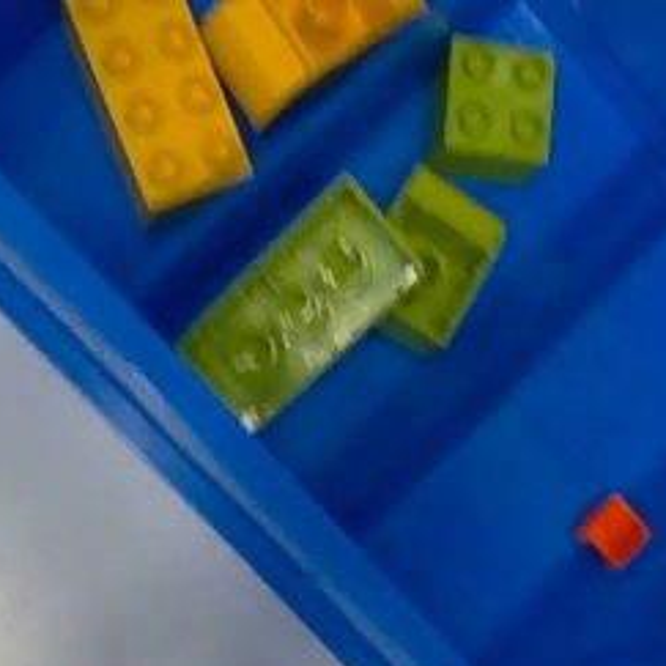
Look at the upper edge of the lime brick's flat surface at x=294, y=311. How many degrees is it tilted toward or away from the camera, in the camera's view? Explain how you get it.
Normal (right, down, forward): x=0.03, y=-0.15, z=-0.99
Result: away by 10°
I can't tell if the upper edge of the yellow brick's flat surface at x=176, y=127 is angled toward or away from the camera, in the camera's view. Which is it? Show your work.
Normal (right, down, forward): x=0.23, y=-0.28, z=-0.93
Result: away
